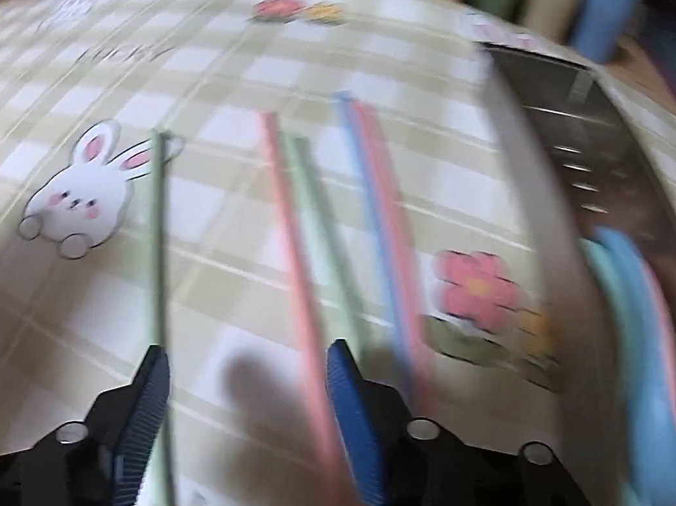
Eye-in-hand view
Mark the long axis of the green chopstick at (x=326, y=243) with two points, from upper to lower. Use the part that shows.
(x=287, y=129) and (x=361, y=358)

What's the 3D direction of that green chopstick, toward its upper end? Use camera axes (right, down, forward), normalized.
(-0.28, -0.83, 0.48)

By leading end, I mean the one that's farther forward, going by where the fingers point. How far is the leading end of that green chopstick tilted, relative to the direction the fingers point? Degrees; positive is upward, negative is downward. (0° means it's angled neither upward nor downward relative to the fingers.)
44

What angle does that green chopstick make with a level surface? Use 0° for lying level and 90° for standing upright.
0 degrees

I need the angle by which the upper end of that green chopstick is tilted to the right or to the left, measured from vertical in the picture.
Left by 18 degrees

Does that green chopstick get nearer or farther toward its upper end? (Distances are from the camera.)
Farther

